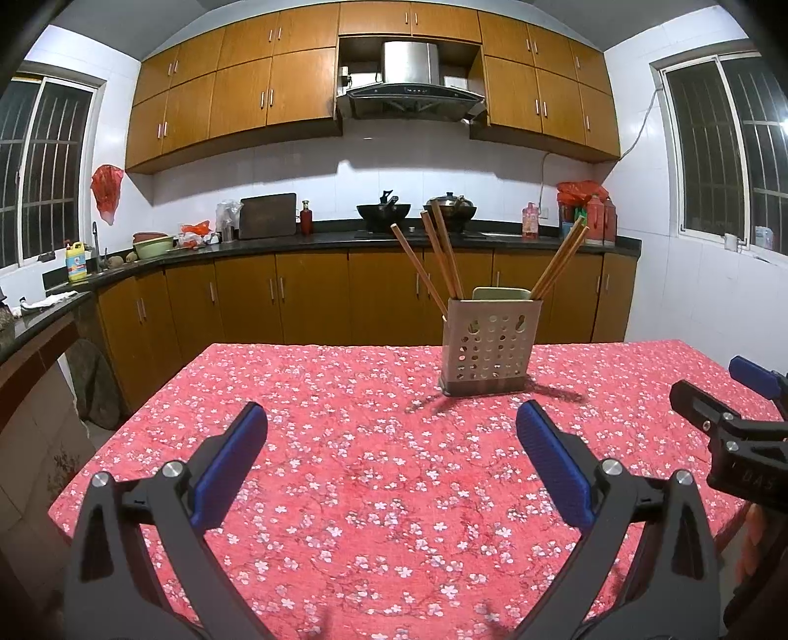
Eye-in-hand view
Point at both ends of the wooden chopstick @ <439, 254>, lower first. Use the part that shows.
<454, 299> and <423, 210>

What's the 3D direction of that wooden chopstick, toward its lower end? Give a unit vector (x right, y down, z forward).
x=0.37, y=0.82, z=0.44

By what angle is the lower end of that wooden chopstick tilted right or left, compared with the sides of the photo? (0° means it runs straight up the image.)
right by 20°

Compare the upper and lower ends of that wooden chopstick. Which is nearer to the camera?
upper

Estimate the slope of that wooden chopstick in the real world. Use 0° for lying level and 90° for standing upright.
66°

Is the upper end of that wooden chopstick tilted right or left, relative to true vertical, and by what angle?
left by 21°

